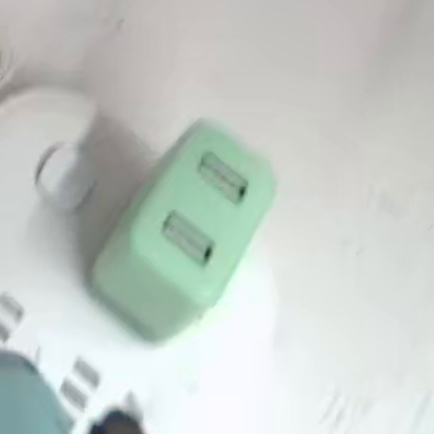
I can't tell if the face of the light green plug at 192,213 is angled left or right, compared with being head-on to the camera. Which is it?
Right
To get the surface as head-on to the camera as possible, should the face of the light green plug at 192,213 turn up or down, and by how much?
Turn it 19 deg down
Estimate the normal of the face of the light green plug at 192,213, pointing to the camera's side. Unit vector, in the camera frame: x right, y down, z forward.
(0.28, -0.31, -0.91)
